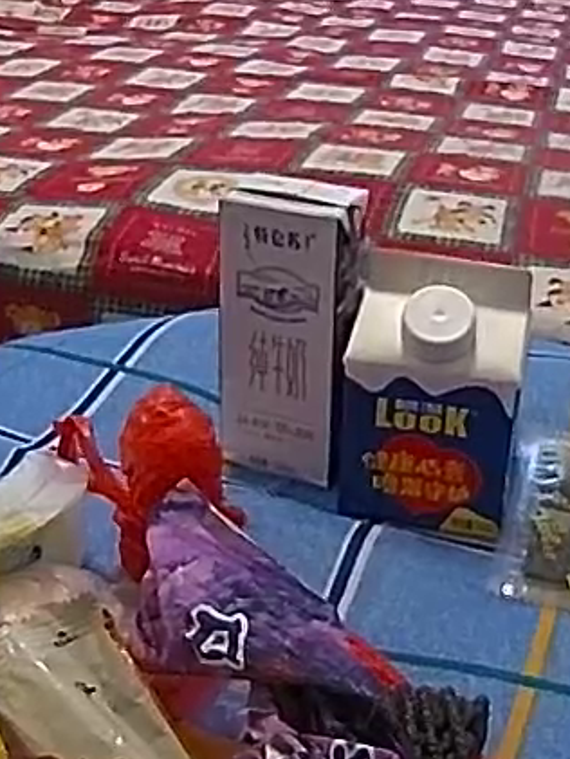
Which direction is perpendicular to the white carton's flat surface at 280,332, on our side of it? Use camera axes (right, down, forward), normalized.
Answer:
x=-0.39, y=0.41, z=-0.82
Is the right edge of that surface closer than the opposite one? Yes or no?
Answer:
Yes.
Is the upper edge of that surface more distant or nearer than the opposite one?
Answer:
Nearer.
